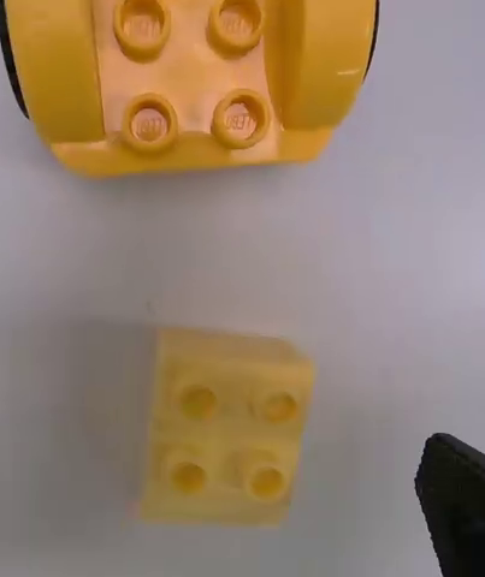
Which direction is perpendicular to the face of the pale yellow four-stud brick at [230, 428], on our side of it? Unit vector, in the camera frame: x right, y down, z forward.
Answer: (0.15, 0.10, -0.98)
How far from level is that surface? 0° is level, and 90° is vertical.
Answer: 7°
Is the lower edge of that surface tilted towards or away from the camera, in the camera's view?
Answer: away
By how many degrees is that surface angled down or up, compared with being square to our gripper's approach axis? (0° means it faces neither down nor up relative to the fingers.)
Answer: 20° up
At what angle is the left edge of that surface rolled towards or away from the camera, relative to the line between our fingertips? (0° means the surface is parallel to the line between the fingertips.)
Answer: 3° towards
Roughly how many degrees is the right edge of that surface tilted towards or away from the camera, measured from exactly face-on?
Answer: 8° away
